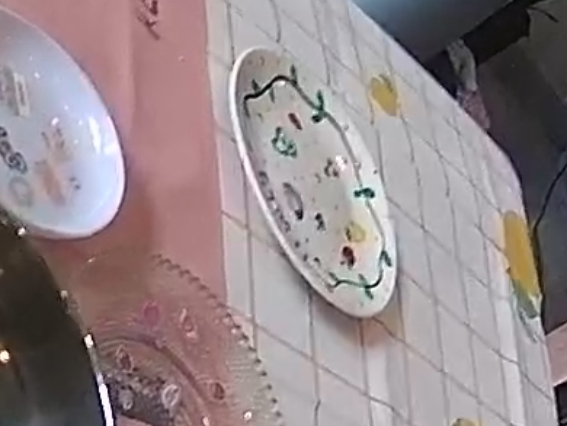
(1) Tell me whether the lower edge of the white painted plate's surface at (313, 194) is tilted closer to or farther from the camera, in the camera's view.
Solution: Closer.
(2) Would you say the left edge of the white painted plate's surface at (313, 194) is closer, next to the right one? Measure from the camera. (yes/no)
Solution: Yes.
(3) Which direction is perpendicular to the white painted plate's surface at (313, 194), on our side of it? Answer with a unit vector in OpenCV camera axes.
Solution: x=0.78, y=-0.42, z=-0.46
